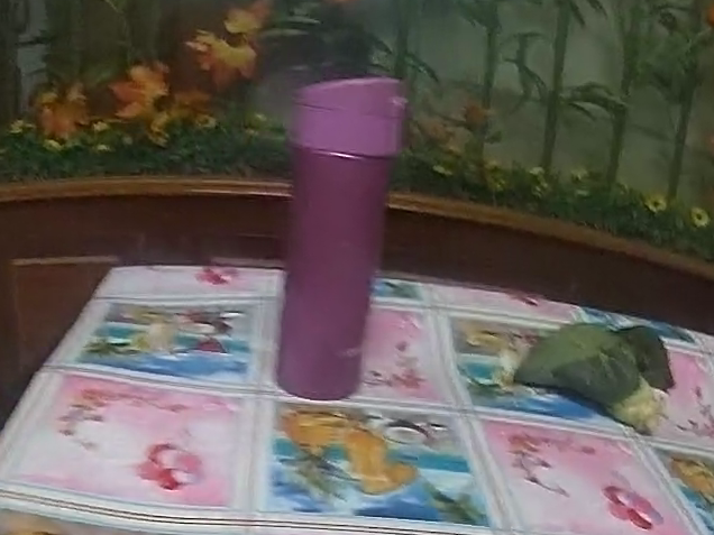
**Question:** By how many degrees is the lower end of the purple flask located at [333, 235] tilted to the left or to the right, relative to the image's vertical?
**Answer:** to the left by 7°

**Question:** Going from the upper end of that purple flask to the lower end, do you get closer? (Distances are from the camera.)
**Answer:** no

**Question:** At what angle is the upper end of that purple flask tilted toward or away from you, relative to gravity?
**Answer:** 0°

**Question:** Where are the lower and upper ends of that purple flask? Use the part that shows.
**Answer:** [313, 399] and [352, 73]

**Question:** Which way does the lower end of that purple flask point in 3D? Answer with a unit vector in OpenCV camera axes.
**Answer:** x=-0.14, y=0.95, z=0.29

